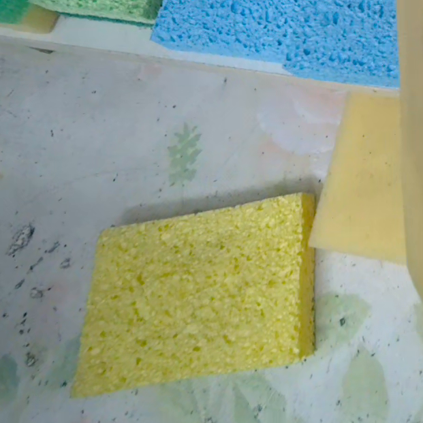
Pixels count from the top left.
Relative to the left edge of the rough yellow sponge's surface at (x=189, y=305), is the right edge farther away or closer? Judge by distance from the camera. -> Closer
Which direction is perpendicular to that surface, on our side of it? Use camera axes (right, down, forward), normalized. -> [-0.62, -0.08, -0.78]
